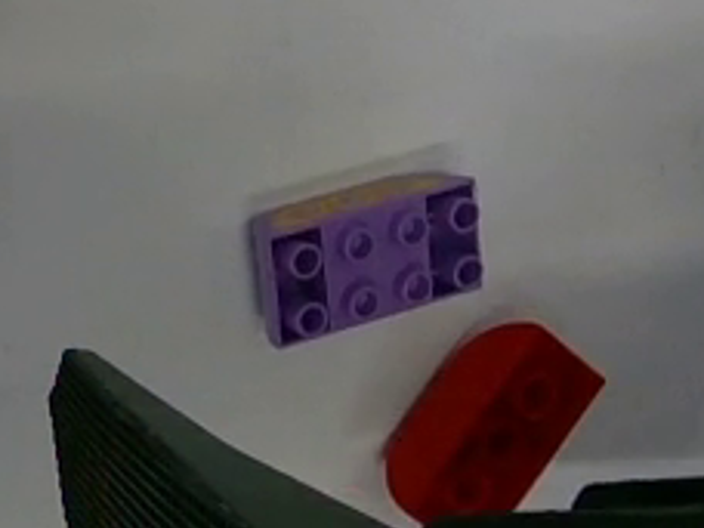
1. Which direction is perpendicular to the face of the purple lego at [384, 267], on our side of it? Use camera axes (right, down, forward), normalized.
[0.58, 0.23, -0.78]
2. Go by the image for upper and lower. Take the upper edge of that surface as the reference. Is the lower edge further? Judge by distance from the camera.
yes
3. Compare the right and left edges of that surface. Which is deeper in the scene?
right
